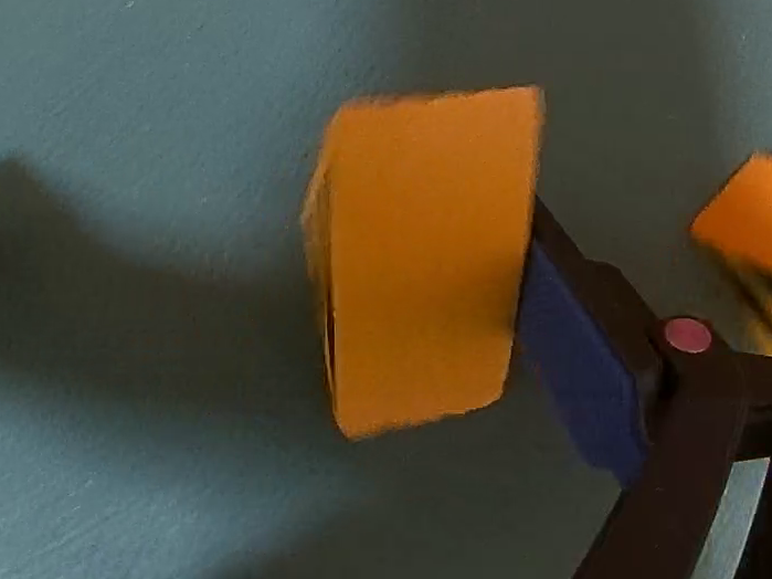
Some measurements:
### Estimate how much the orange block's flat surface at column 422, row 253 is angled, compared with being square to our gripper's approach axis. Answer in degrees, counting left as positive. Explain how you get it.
Normal (right, down, forward): (0.24, 0.43, -0.87)
Fingers: (-0.22, -0.63, 0.74)
Result: 0

